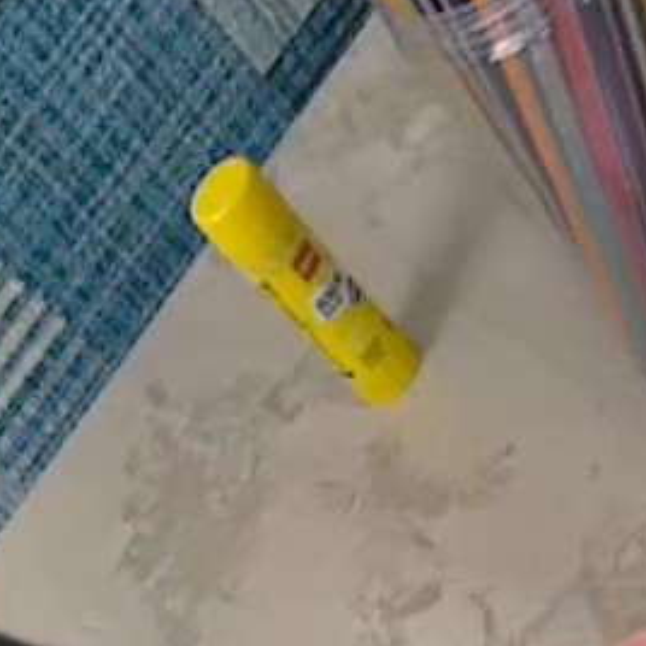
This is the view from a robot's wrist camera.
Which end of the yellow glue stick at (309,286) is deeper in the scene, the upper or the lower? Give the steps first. Ends: upper (207,174); lower (408,393)
Axis, lower to upper (right, down, forward): (-0.59, -0.58, -0.56)
Result: lower
